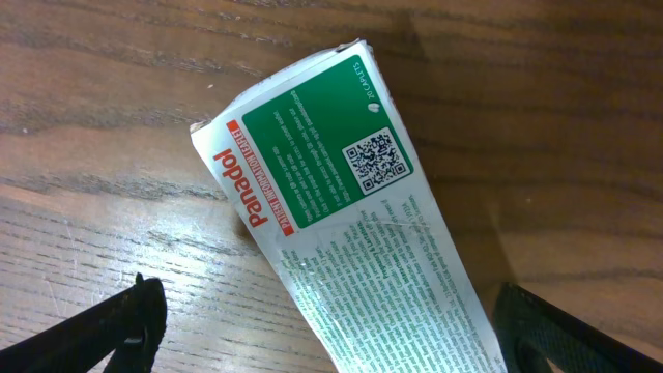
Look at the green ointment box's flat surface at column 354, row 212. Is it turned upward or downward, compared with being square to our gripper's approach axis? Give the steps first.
Normal (right, down, forward): x=-0.04, y=0.17, z=-0.98
Fingers: x=0.00, y=-0.42, z=0.91
Result: Up
